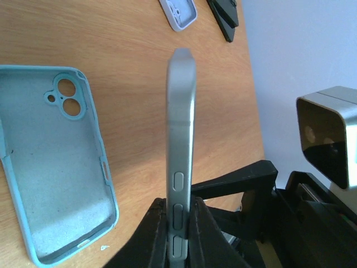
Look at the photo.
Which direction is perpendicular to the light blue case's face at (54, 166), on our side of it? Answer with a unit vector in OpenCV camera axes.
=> (0.78, -0.09, -0.62)
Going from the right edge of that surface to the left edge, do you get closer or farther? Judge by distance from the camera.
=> Closer.
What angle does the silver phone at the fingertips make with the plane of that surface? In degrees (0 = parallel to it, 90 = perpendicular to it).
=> 17°.
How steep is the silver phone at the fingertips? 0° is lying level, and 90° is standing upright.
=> 17°.
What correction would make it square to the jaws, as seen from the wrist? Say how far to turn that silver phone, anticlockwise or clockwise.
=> Turn it anticlockwise by 1°.
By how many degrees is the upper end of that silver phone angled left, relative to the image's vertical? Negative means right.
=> -1
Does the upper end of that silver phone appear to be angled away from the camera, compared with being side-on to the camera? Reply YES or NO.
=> NO
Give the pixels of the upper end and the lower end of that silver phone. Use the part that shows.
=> (181, 48) and (177, 267)
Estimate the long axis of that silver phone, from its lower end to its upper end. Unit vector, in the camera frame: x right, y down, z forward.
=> (0.02, -0.95, -0.31)
